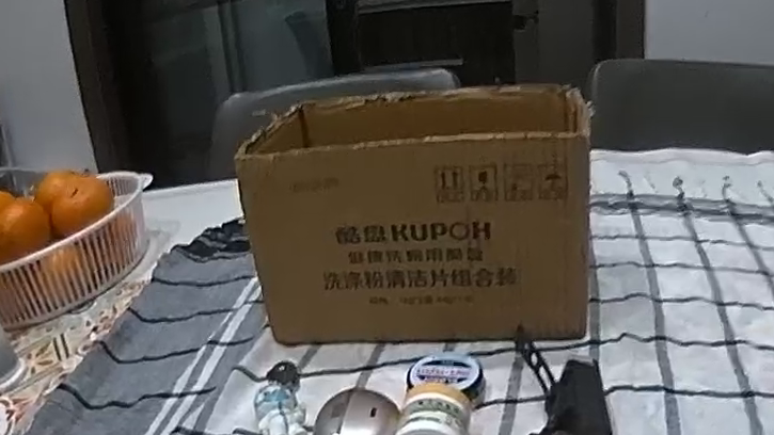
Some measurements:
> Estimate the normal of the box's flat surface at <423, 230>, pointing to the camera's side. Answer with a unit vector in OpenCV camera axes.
(-0.21, 0.42, -0.88)
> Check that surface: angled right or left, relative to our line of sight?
left
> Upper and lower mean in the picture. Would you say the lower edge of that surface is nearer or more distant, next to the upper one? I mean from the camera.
more distant
